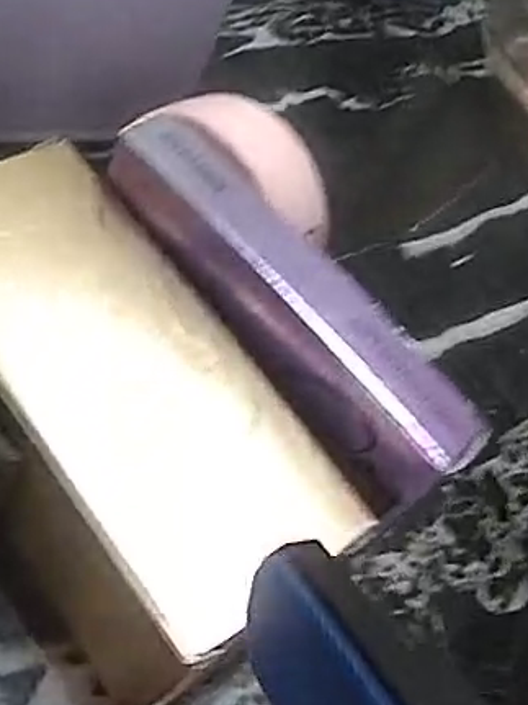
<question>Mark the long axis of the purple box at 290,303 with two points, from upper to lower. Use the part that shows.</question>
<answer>129,127 and 442,485</answer>
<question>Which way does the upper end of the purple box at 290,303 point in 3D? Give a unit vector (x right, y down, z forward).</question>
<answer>[-0.65, -0.74, 0.18]</answer>
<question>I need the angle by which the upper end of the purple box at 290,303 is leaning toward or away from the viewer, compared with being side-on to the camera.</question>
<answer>12° away.</answer>
